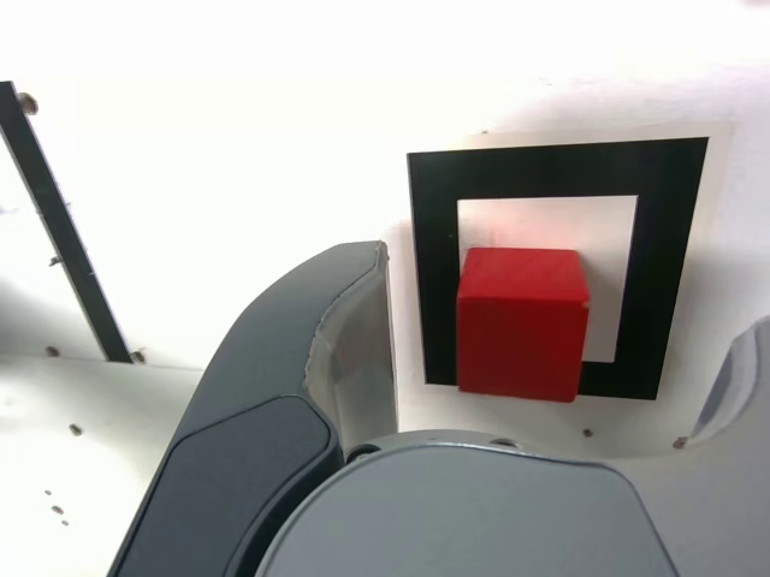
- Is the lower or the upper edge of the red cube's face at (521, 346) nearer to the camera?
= upper
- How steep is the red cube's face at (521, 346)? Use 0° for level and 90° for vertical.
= 2 degrees
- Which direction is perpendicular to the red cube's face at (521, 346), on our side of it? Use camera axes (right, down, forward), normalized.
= (-0.24, 0.43, -0.87)
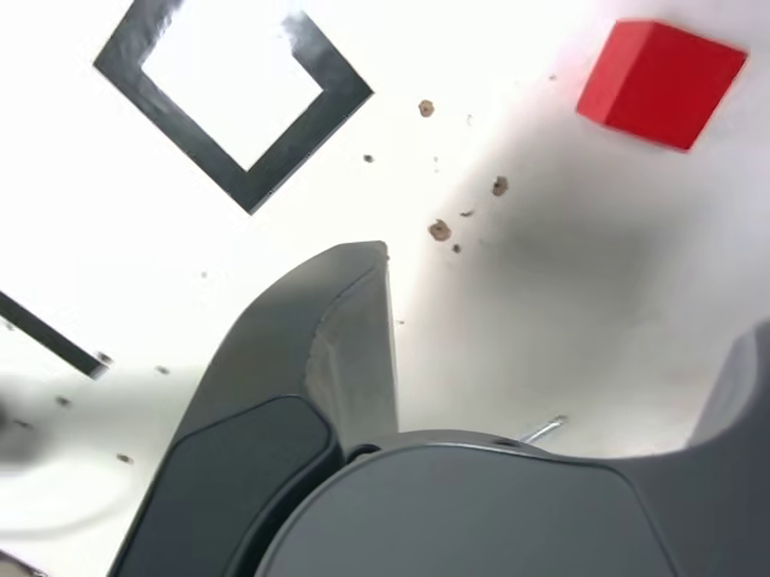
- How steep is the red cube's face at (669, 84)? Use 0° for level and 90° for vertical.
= 1 degree
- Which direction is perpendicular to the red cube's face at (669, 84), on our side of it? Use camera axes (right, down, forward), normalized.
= (-0.10, 0.49, -0.87)
